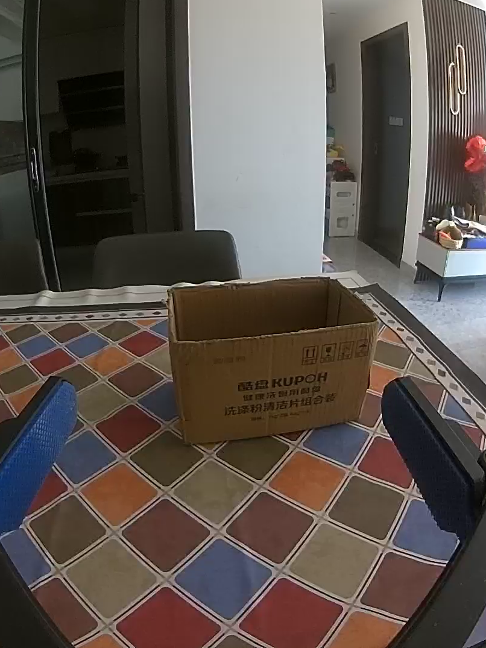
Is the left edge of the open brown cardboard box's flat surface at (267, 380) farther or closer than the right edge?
closer

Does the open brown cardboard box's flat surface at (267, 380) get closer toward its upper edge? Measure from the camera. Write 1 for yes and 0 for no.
1

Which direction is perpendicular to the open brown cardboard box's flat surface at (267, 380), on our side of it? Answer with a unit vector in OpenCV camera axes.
x=0.17, y=0.48, z=-0.86

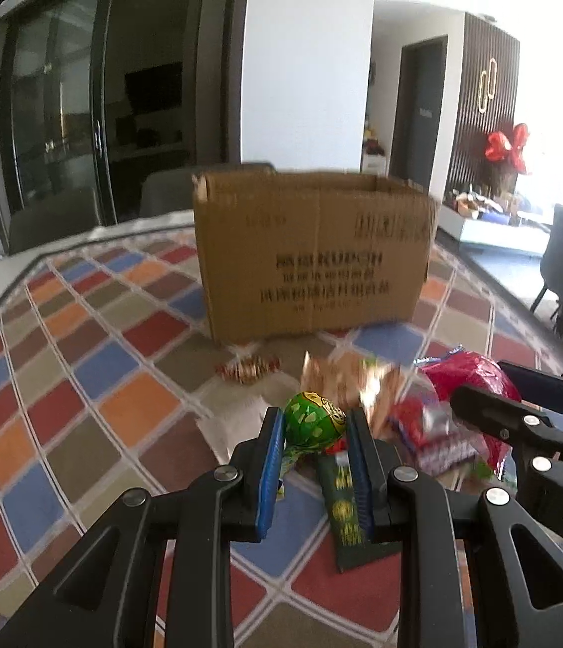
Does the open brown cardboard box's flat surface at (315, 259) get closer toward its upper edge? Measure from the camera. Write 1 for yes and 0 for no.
1

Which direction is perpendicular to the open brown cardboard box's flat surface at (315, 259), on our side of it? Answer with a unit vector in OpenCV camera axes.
x=0.16, y=0.60, z=-0.78

